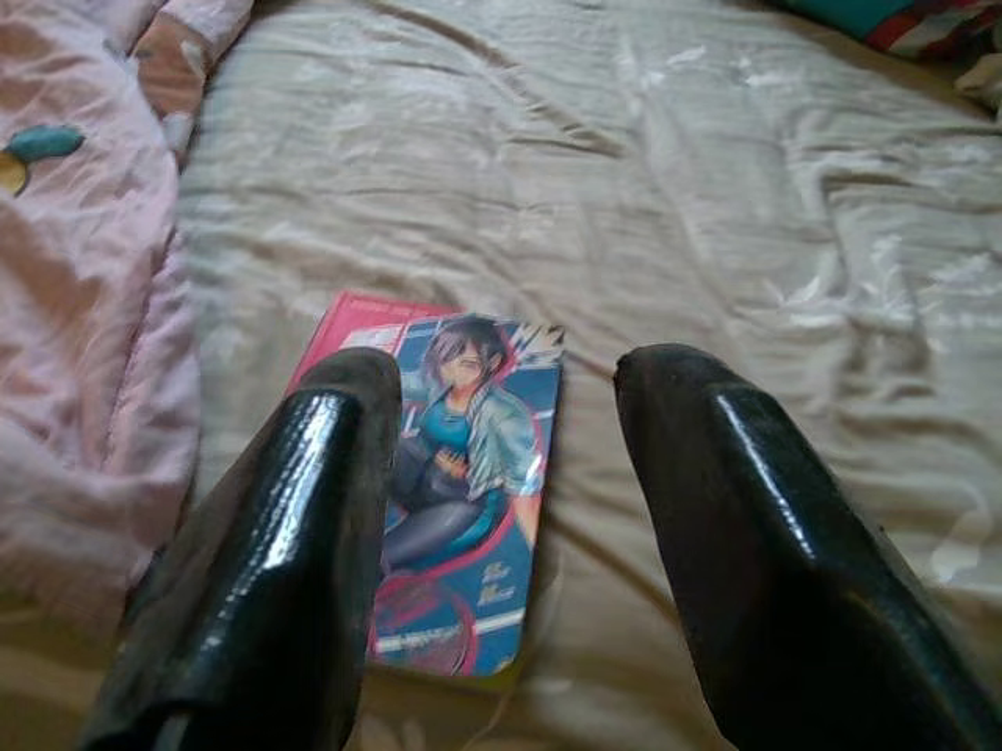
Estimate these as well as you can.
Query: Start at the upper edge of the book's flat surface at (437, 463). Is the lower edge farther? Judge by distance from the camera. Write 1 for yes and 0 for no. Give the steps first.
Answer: Normal (right, down, forward): [0.09, -0.67, -0.73]
Result: 0
